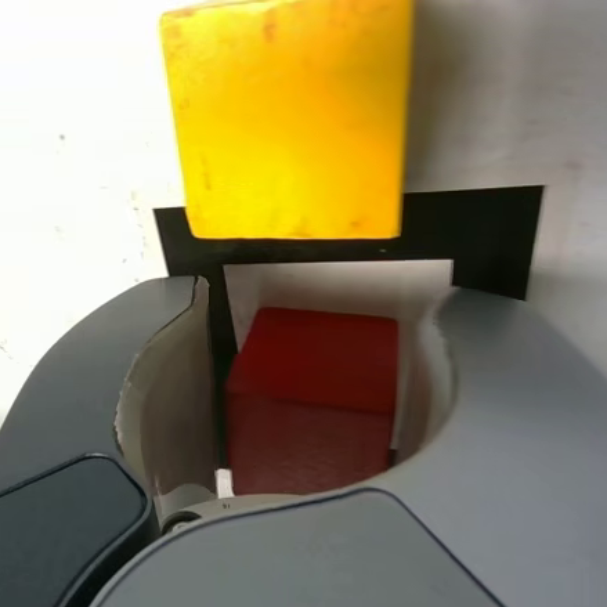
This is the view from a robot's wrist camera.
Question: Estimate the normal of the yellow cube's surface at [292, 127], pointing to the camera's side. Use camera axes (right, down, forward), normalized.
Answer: (-0.12, 0.49, -0.86)

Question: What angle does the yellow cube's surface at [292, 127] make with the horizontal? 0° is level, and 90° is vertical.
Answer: 2 degrees

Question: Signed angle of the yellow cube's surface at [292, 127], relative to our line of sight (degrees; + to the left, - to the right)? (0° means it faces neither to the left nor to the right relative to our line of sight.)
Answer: 8

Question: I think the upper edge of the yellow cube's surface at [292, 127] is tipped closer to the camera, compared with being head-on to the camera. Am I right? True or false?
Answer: true

